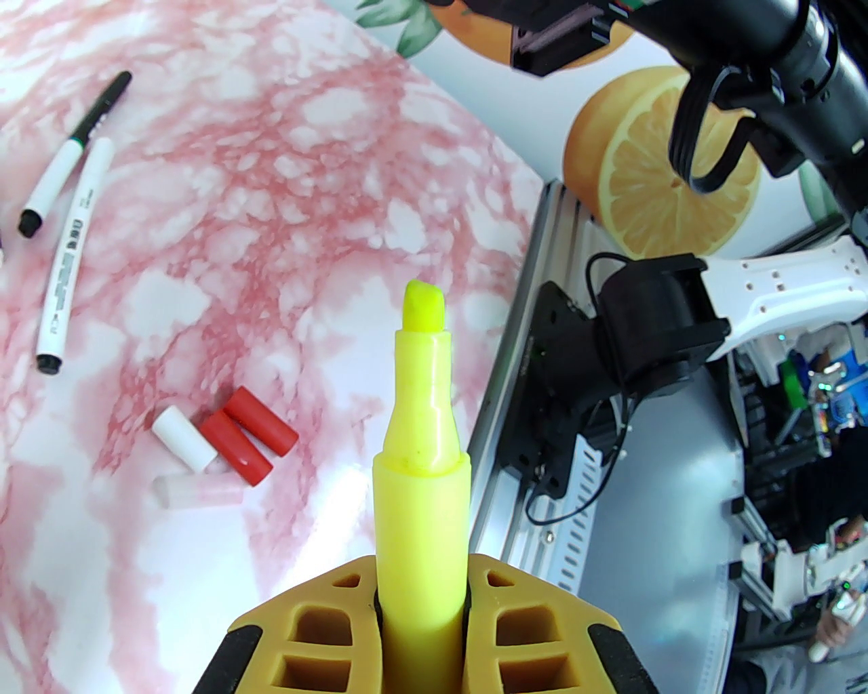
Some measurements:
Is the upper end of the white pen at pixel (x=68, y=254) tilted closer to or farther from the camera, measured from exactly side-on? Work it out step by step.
Ends: upper (x=108, y=138); lower (x=46, y=374)
Axis, lower to upper (right, down, forward): [-0.16, -0.92, 0.35]
Result: Farther
